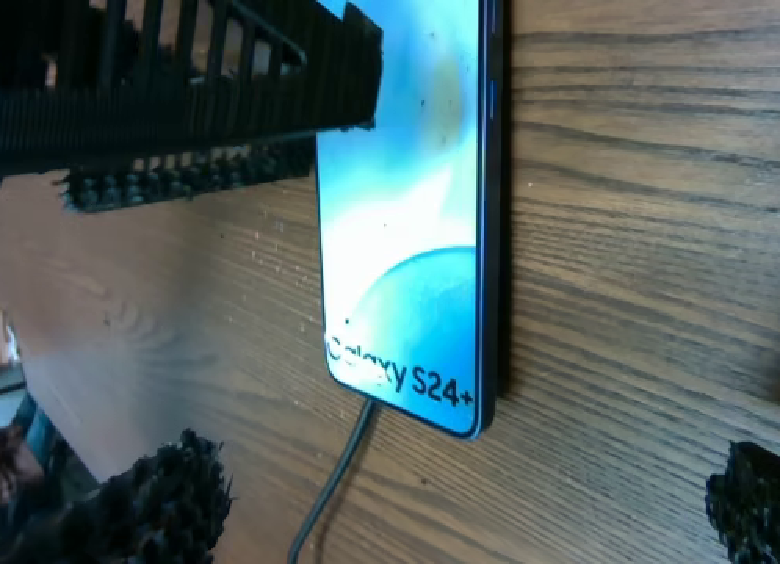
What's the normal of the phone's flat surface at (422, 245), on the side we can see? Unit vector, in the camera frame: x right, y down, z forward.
(-0.73, 0.15, -0.66)
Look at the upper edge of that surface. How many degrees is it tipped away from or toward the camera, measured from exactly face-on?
toward the camera by 8 degrees
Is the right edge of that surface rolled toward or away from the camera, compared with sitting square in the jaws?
toward the camera
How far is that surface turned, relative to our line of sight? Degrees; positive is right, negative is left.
-44
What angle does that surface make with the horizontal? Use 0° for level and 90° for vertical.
3 degrees
